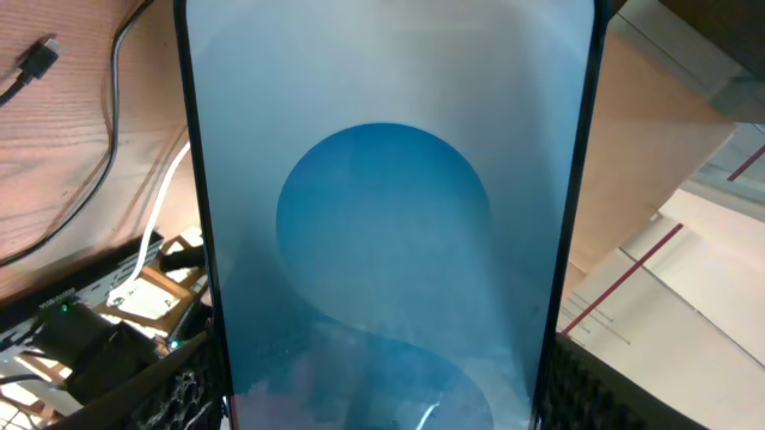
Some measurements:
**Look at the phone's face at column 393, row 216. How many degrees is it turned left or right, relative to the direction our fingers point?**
1 degree left

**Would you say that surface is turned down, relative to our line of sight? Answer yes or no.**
yes

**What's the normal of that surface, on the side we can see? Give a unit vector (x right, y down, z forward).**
[-0.02, 0.29, -0.96]

